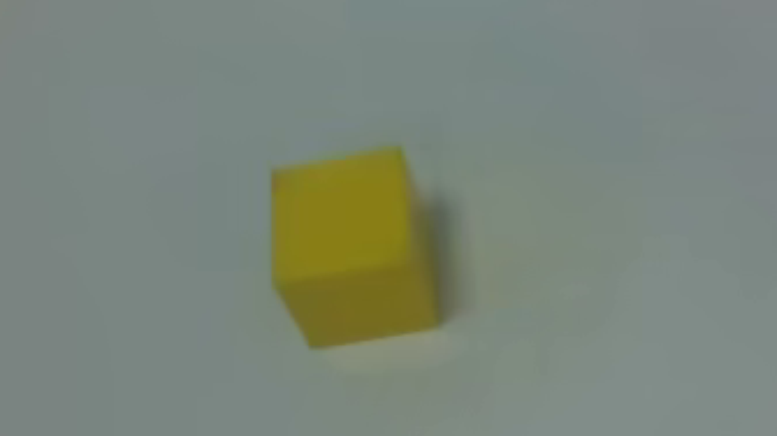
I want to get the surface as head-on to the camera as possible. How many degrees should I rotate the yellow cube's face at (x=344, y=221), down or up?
Turn it down by 37°.
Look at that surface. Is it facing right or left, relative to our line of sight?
Left.
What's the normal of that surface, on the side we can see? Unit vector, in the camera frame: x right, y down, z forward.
x=-0.23, y=-0.58, z=-0.78
